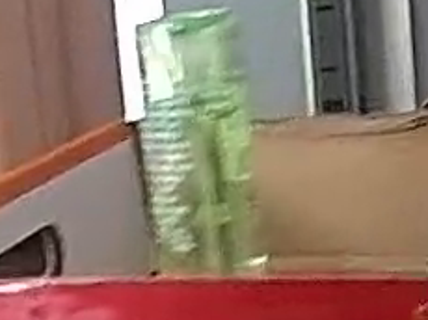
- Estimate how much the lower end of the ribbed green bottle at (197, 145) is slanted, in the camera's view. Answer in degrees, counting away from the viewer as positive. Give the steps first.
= Ends: lower (205, 279); upper (191, 11)
Axis, upper to lower (right, down, forward): [0.06, 0.99, 0.14]
Result: 8
